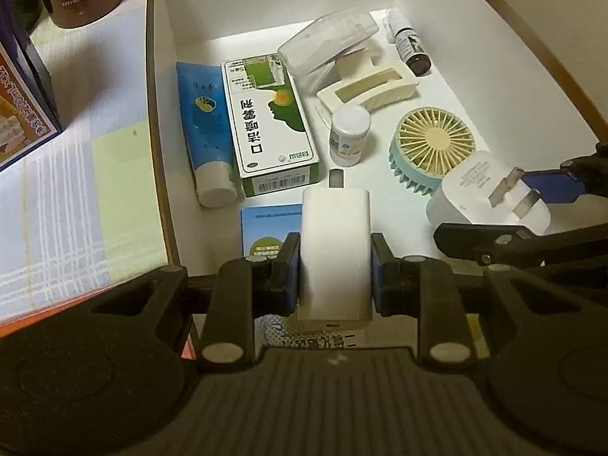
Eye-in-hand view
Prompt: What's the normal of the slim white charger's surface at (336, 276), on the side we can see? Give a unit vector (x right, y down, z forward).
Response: [-0.10, -0.25, -0.96]

